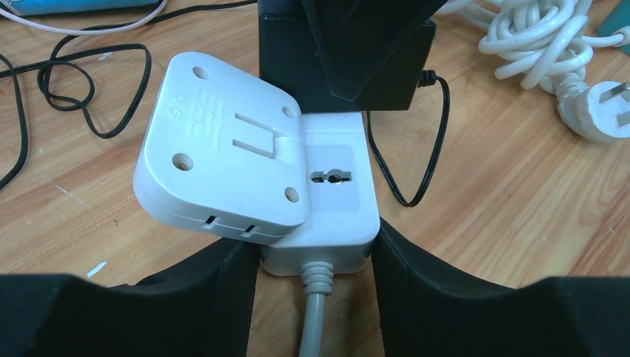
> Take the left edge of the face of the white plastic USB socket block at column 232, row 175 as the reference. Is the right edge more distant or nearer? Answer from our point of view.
More distant.
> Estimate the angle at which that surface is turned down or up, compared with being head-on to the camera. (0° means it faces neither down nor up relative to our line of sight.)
Up by 34 degrees.
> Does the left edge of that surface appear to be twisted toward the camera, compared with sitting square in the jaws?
Yes.
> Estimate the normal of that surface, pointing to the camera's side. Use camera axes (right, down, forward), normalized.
x=0.58, y=-0.50, z=-0.64
